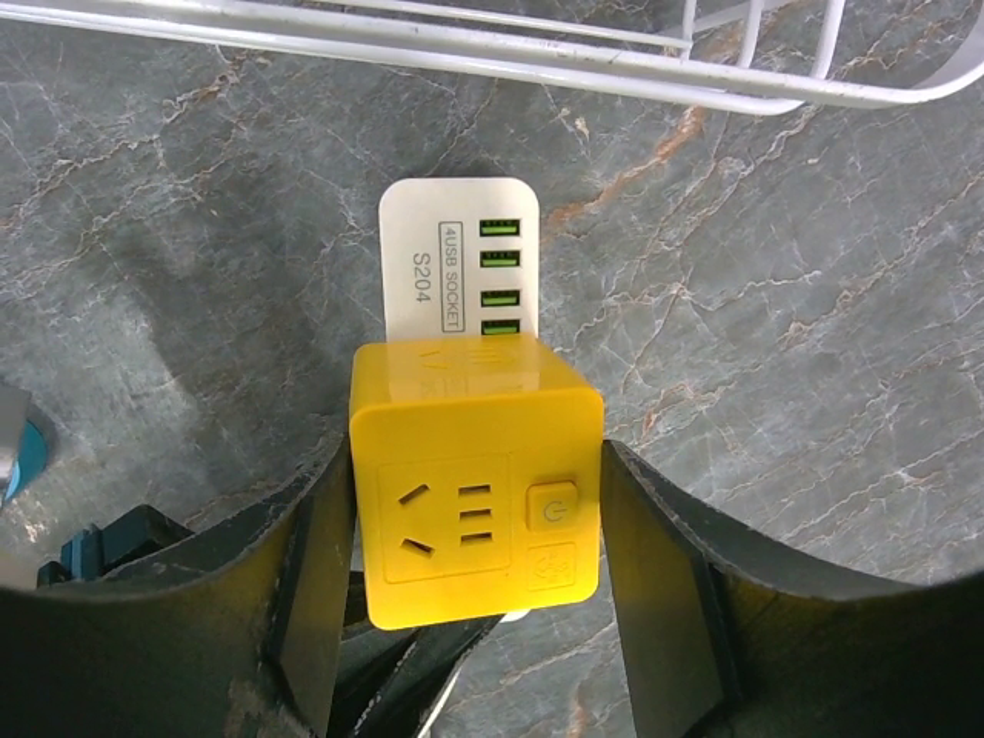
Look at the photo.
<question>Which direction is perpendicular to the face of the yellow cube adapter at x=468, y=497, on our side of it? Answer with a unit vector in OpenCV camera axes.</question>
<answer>[0.17, 0.23, -0.96]</answer>
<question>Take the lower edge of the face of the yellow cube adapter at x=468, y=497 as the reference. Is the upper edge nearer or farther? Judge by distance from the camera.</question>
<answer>Nearer</answer>
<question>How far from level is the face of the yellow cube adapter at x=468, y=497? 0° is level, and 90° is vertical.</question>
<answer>3°</answer>
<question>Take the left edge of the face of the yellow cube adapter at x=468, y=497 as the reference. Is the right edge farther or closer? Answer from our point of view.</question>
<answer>Farther</answer>
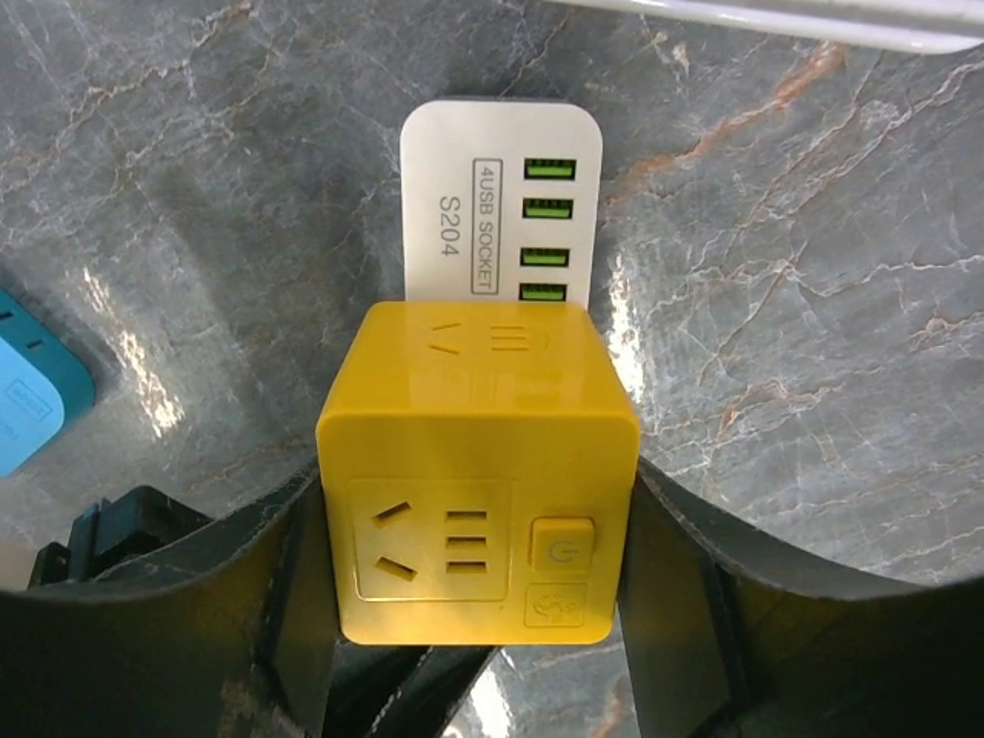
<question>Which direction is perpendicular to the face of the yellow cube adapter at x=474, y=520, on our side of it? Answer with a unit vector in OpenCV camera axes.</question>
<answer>[0.02, 0.41, -0.91]</answer>
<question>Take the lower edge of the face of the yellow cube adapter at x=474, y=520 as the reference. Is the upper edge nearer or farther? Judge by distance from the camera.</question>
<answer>Nearer</answer>
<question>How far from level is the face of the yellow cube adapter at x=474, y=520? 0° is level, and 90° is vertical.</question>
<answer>4°</answer>
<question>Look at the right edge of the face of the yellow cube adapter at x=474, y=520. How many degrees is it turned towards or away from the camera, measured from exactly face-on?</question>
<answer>0°</answer>
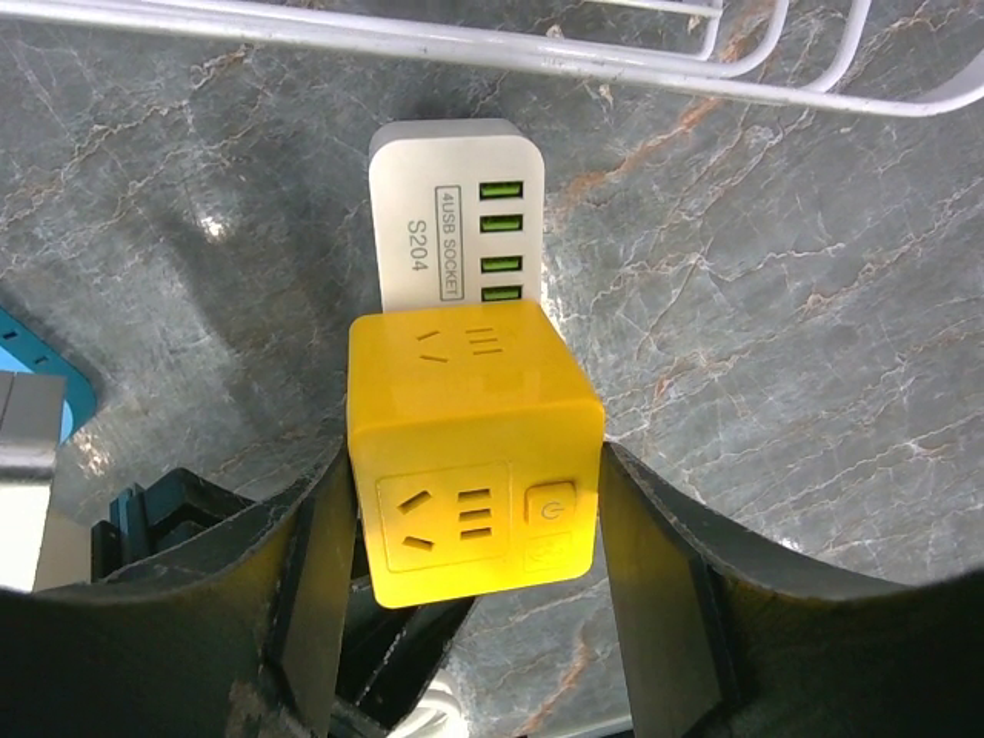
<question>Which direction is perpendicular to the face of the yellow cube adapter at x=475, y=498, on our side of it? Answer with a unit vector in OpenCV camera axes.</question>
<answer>[0.18, 0.35, -0.92]</answer>
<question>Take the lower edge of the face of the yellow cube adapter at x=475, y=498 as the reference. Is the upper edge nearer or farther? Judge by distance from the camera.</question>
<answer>Nearer</answer>
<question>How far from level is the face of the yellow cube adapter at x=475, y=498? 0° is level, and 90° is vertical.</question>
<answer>6°</answer>
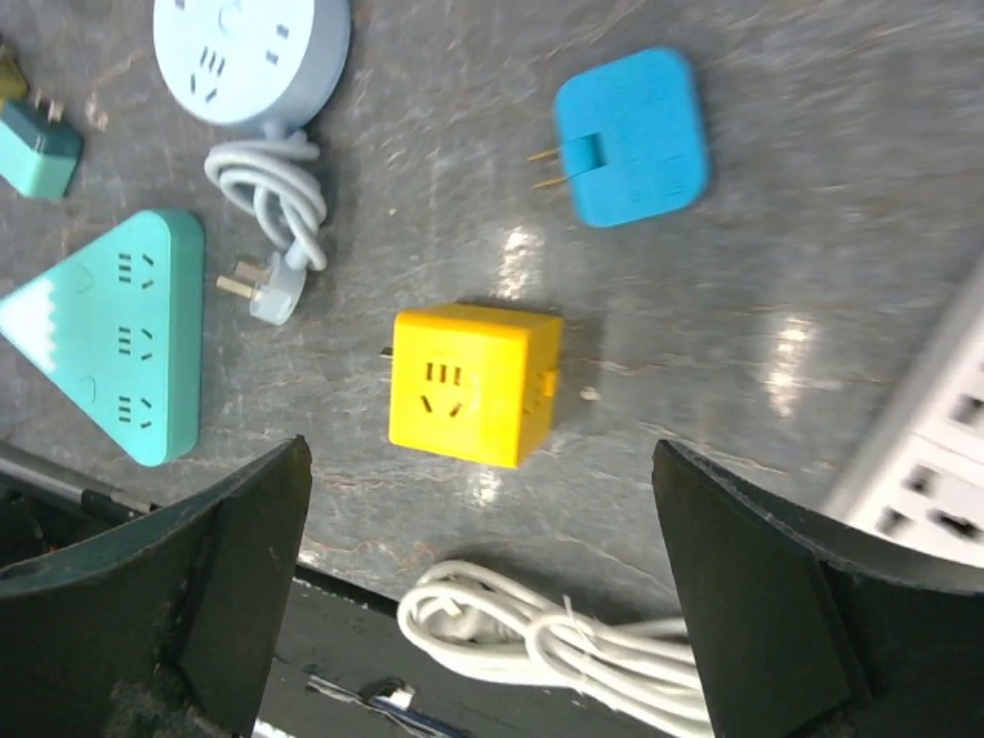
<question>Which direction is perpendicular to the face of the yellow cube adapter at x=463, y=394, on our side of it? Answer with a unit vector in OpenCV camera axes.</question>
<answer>[-0.34, 0.18, -0.92]</answer>
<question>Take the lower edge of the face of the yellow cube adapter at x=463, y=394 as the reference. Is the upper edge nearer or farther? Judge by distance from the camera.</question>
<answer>Nearer</answer>
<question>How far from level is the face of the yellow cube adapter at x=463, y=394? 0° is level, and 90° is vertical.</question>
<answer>1°</answer>
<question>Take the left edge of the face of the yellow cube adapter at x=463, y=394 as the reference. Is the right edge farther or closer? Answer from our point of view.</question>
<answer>Closer</answer>
